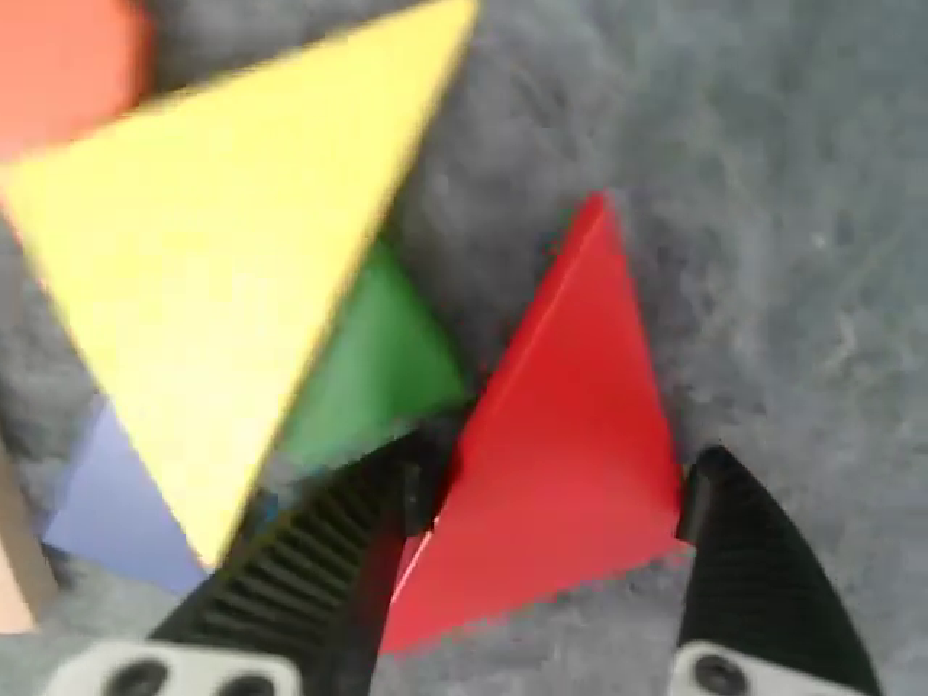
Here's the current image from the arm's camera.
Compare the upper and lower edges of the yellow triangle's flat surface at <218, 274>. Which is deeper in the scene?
The lower edge.
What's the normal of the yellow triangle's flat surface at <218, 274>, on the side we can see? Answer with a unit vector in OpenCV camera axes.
x=0.00, y=0.39, z=-0.92
